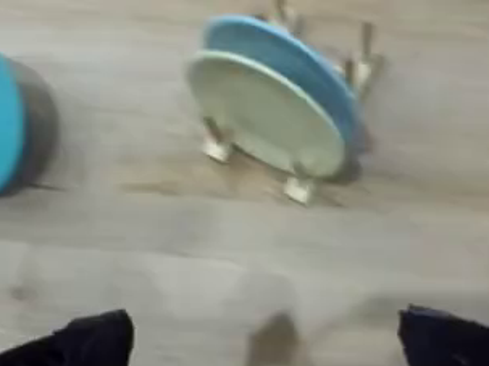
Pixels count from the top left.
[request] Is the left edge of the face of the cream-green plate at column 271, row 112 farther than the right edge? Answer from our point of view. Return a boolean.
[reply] True
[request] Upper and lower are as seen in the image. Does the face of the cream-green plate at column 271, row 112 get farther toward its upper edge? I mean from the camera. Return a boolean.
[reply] False
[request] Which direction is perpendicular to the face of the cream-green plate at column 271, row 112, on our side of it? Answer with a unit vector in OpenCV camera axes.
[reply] [-0.50, 0.80, -0.32]
